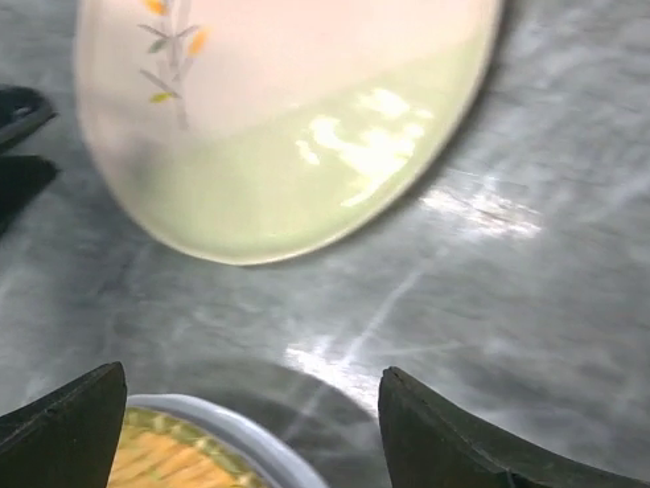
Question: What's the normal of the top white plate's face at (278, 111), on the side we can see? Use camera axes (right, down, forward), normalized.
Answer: (-0.39, -0.03, -0.92)

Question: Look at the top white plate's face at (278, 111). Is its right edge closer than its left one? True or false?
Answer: true

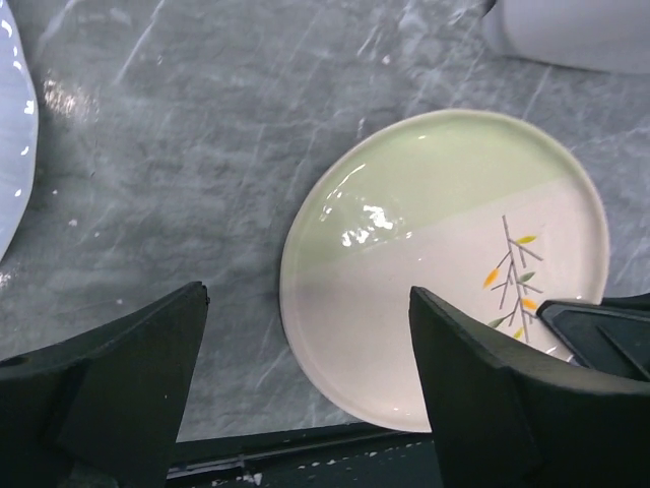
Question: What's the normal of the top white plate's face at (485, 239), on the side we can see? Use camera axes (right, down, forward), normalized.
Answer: (0.10, 0.20, -0.98)

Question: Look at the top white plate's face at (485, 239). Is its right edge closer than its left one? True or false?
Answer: false

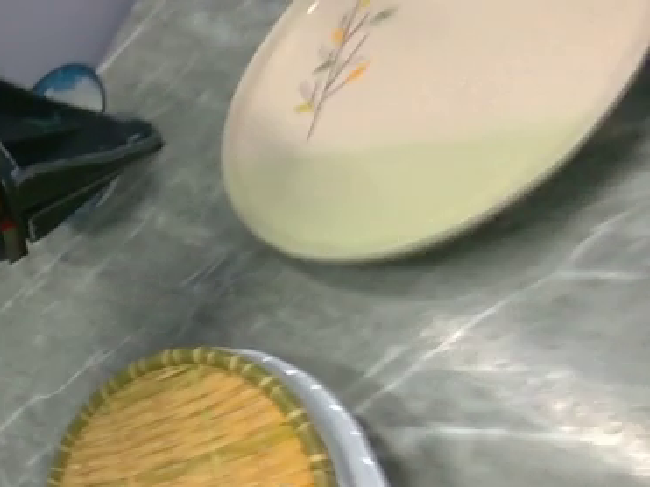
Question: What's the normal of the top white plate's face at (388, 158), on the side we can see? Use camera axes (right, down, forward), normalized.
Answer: (-0.47, -0.35, -0.81)

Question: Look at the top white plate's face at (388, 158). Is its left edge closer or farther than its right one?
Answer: farther

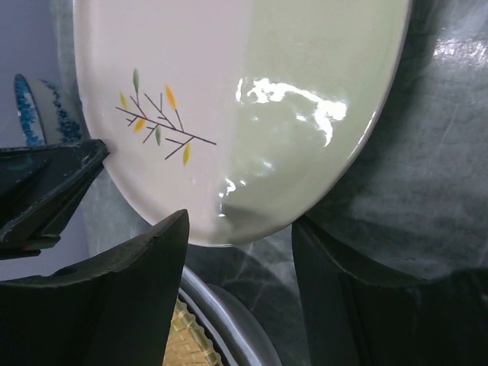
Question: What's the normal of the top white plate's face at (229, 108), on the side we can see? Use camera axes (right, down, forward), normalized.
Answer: (-0.60, 0.16, -0.78)

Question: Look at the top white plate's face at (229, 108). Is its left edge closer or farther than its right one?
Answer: farther

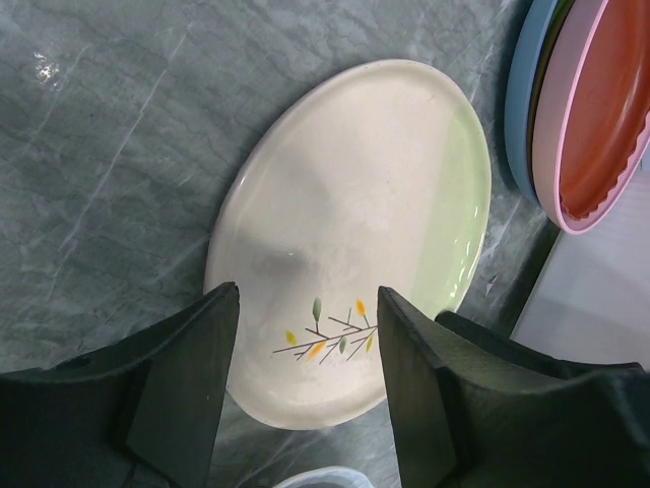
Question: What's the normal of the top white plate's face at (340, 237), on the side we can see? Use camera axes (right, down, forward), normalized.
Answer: (0.60, 0.30, -0.74)

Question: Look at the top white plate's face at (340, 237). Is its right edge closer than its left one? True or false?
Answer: false

